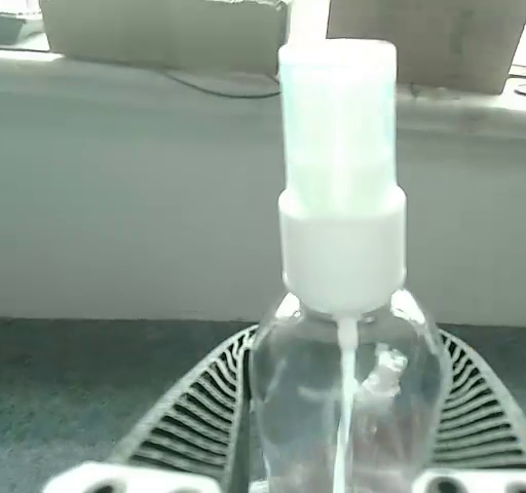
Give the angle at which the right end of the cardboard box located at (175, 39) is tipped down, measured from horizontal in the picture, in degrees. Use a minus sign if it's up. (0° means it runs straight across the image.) 2
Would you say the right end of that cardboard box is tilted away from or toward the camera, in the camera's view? toward the camera
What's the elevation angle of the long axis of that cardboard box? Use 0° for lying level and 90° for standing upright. 5°
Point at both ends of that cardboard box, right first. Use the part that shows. (289, 43) and (46, 37)
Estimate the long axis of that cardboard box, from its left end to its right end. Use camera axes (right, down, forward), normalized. x=0.98, y=0.04, z=-0.18
